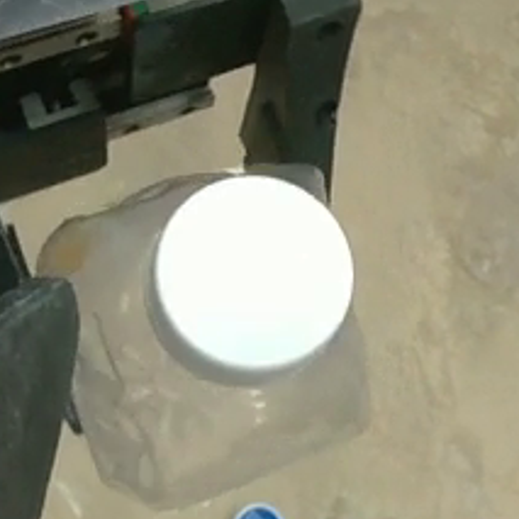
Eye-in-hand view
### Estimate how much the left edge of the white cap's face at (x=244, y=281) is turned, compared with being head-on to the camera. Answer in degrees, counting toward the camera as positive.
8

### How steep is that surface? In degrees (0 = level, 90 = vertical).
14°

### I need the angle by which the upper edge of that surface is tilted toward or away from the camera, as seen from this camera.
14° away

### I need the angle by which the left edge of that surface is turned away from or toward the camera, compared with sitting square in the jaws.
13° toward

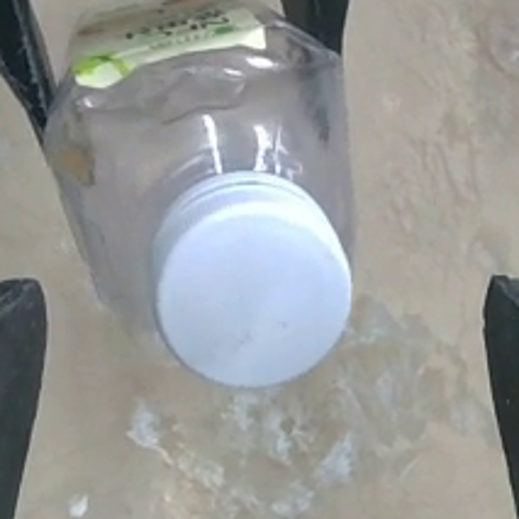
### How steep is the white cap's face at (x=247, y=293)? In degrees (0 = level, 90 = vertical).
34°

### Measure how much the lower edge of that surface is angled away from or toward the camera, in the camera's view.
20° away

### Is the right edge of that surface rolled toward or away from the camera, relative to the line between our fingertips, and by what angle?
9° away

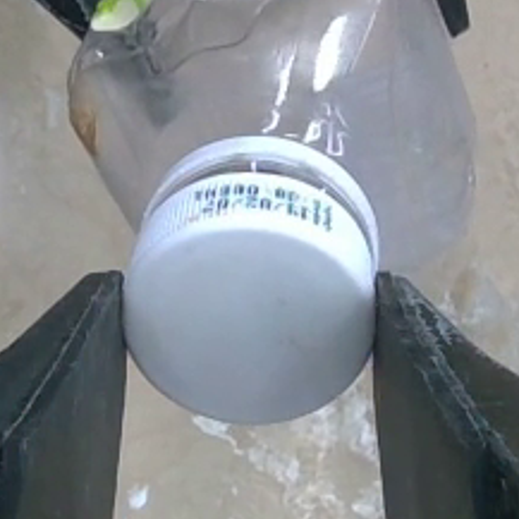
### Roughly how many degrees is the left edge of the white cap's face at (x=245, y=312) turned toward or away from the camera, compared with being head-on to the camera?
4° away

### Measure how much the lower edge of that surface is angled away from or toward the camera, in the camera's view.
32° away

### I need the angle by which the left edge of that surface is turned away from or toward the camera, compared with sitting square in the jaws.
3° away

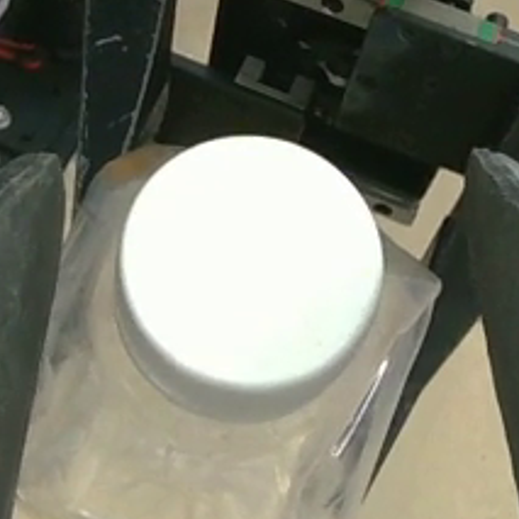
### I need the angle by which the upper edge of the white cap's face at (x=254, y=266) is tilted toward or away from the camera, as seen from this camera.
16° away

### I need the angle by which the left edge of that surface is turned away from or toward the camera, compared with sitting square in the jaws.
3° toward

